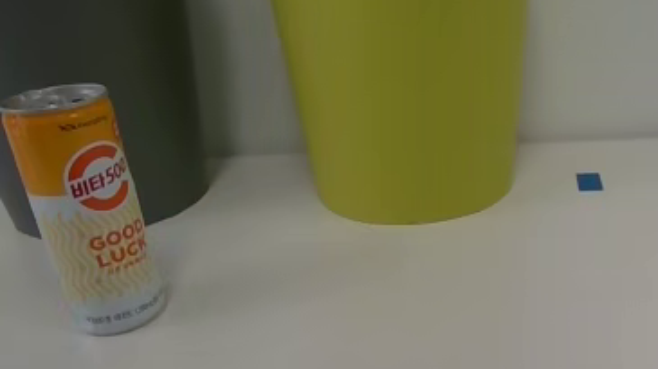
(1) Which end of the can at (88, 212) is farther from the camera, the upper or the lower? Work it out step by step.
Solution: Ends: upper (52, 86); lower (122, 332)
Axis, lower to upper (right, down, forward): (-0.09, -0.93, -0.36)
Result: Lower.
